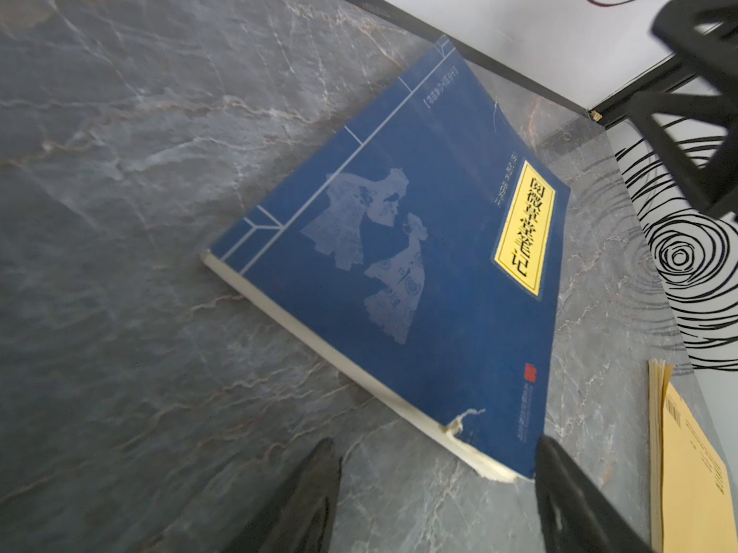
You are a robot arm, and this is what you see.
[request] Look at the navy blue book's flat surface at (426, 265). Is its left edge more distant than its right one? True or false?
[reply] False.
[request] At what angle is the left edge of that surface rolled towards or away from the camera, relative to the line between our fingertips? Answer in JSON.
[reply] {"direction": "towards", "degrees": 39}
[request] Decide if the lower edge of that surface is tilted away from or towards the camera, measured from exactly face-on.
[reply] Towards.
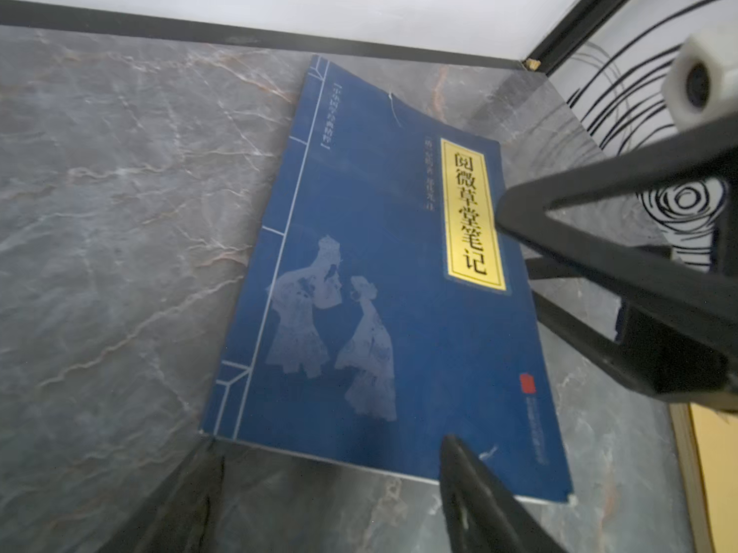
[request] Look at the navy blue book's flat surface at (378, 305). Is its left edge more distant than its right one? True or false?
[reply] False.
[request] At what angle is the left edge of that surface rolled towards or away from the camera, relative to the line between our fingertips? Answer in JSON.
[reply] {"direction": "towards", "degrees": 19}
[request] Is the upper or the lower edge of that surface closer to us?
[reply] The lower edge.
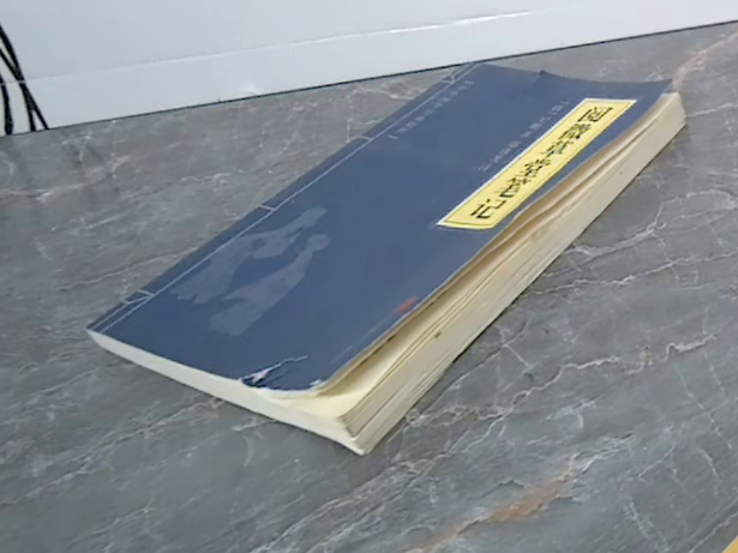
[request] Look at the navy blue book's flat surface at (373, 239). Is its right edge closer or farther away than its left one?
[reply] Closer.
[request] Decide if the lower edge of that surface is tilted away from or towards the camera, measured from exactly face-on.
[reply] Towards.
